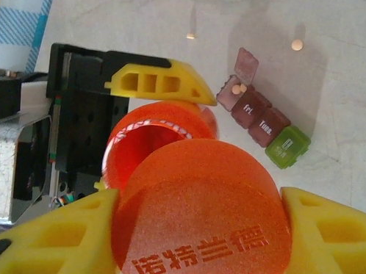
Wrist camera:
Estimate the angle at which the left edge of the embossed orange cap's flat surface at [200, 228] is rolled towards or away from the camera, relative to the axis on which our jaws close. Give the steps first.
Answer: Normal (right, down, forward): [-0.06, 0.38, -0.92]
Line between the fingertips: [1.00, -0.01, -0.04]
Result: away by 1 degree
